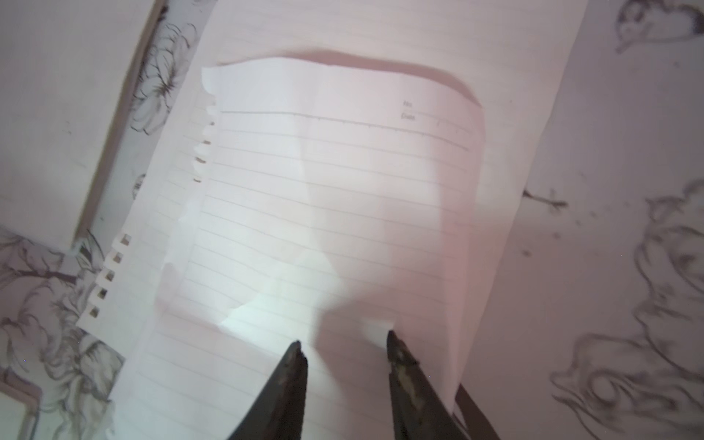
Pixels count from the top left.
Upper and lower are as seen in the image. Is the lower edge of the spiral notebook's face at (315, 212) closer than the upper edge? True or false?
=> true
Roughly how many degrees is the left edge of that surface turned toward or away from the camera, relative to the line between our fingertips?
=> 12 degrees away
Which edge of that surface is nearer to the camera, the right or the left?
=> right
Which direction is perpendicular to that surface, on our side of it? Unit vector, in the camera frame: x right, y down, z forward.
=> (-0.18, -0.12, -0.98)
